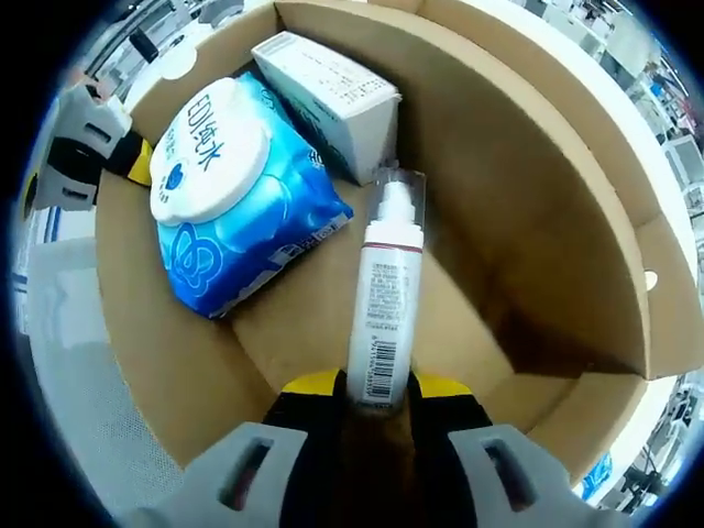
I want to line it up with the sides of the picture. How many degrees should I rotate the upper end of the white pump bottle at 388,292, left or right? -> Turn it left by 7 deg.
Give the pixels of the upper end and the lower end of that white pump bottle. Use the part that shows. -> 401,169 and 372,413
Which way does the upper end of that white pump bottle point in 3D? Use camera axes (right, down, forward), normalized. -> [0.14, -0.97, 0.18]
